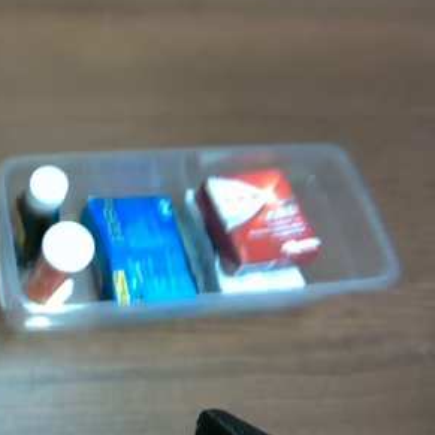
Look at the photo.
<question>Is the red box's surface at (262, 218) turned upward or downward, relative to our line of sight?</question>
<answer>Up.</answer>
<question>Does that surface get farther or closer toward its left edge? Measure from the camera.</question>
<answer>Closer.</answer>
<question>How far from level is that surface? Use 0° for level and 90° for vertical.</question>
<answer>6 degrees.</answer>
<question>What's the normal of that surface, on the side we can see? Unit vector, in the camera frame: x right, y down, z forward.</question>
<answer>(0.40, -0.45, -0.80)</answer>
